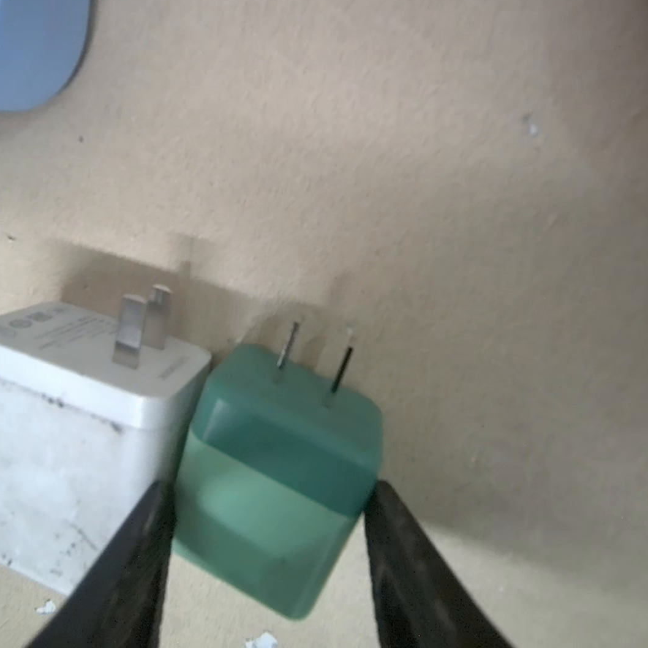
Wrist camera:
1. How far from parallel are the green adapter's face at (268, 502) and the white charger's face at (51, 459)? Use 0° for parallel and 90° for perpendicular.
4°
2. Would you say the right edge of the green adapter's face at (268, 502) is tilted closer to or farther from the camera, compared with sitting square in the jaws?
closer
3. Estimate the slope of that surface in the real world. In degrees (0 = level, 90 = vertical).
5°
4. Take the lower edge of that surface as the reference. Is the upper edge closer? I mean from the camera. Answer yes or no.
yes
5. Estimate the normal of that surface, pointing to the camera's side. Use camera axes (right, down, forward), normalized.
x=-0.04, y=0.24, z=-0.97
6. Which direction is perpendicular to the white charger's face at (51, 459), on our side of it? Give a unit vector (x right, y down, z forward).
x=-0.11, y=0.27, z=-0.96
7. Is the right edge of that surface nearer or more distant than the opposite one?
nearer
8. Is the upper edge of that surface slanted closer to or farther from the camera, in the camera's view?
closer
